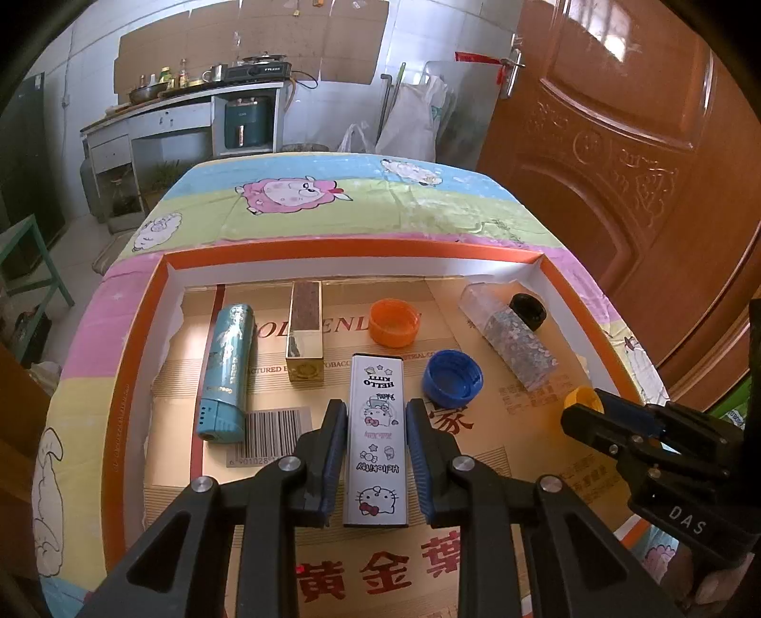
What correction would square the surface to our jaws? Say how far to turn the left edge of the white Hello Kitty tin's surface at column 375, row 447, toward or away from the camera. turn it away from the camera by 8 degrees
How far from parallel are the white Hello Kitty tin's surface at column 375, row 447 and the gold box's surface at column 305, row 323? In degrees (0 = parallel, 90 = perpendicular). 4 degrees
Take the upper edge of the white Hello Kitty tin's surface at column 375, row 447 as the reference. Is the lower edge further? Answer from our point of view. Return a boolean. false
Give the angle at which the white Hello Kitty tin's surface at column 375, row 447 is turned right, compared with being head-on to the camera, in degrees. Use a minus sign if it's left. 8
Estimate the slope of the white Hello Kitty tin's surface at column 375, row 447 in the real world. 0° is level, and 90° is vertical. 4 degrees
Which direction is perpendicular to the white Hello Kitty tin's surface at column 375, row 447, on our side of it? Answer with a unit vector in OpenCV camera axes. x=0.15, y=-0.67, z=-0.72
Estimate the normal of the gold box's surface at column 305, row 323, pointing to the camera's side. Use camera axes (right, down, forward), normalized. x=0.15, y=-0.72, z=-0.67
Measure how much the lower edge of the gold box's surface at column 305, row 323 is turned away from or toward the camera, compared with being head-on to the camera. toward the camera by 44 degrees
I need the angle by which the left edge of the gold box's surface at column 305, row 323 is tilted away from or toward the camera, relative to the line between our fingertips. toward the camera by 7 degrees
